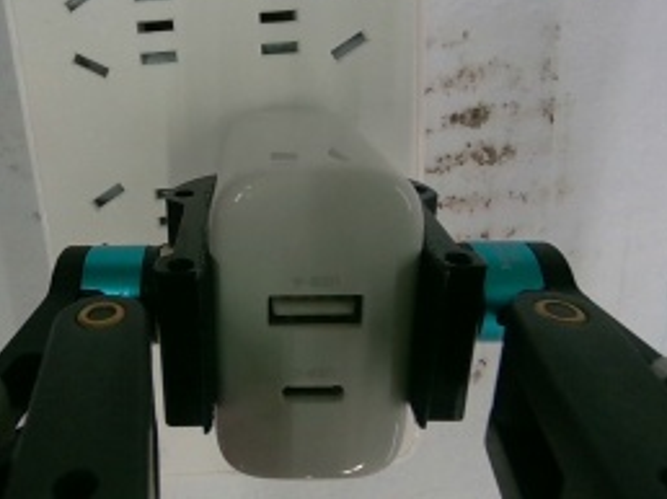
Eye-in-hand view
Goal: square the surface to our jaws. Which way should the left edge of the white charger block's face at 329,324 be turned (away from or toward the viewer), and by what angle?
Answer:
0 degrees.
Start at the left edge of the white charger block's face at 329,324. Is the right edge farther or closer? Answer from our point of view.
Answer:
Farther.
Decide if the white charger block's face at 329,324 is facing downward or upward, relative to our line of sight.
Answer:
Down.
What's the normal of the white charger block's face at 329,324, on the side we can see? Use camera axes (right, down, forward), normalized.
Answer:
x=0.16, y=0.36, z=-0.92
